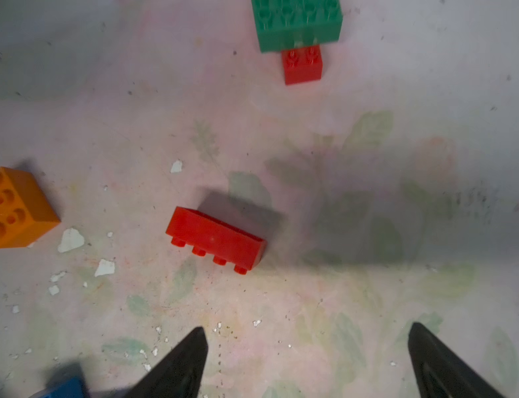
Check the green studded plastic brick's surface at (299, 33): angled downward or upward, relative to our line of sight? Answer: down
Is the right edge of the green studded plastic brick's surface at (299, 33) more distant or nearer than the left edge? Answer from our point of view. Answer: more distant
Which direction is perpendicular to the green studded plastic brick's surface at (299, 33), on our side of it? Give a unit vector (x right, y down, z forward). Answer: (0.15, 0.95, -0.28)
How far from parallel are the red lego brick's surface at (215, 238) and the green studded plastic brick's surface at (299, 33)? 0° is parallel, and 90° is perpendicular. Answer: 80 degrees
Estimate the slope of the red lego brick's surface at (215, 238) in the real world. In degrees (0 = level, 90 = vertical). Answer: 6 degrees
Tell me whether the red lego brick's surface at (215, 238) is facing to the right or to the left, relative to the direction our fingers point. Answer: right
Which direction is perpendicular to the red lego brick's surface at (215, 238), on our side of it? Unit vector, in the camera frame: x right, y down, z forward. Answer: (-0.05, -0.11, -0.99)
